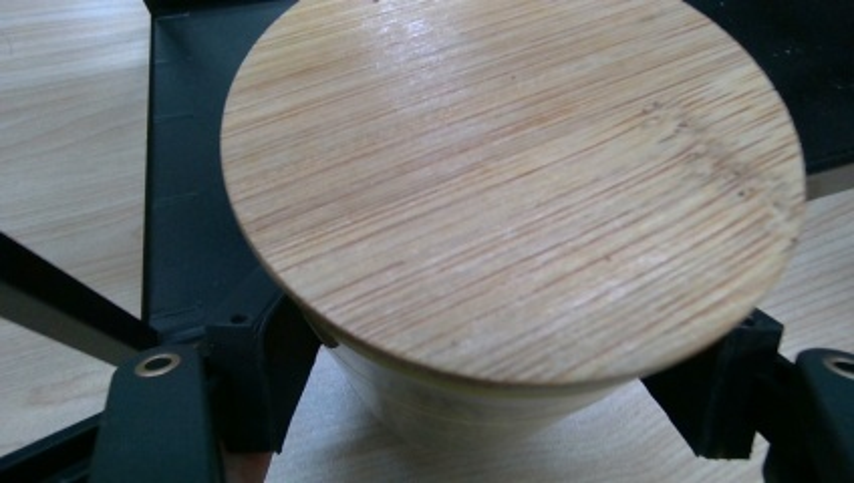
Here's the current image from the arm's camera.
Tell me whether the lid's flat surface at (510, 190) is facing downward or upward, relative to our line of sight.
Up

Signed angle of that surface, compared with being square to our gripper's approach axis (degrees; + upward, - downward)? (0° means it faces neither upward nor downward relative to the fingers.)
45

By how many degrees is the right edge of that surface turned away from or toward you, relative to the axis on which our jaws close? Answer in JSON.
{"direction": "none", "degrees": 0}

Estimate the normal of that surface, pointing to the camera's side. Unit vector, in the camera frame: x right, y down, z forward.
x=0.01, y=-0.46, z=-0.89

